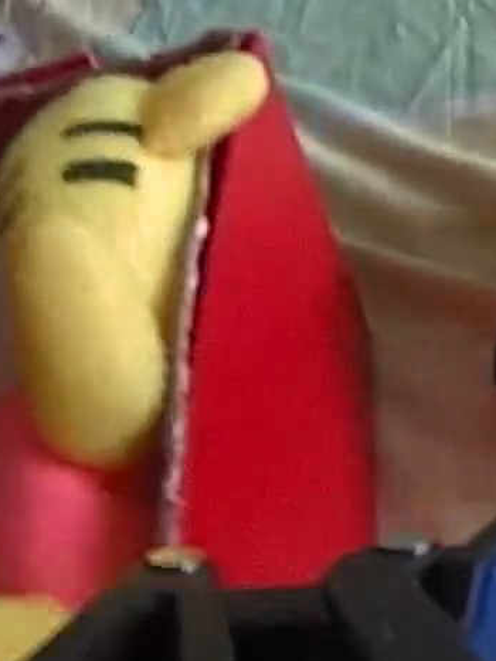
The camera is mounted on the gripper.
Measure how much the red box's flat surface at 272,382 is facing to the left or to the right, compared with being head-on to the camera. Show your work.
Normal (right, down, forward): (0.93, -0.14, -0.33)
Result: right by 71 degrees
